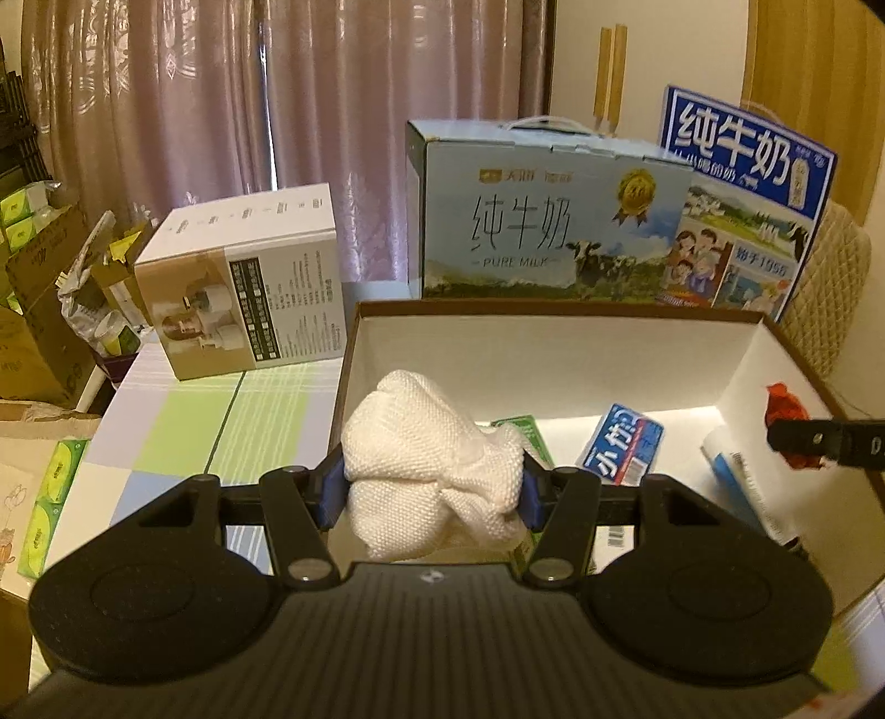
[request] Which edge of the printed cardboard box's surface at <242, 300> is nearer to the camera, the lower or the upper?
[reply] Upper
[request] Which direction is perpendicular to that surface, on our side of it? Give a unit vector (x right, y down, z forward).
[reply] [0.28, 0.64, -0.71]
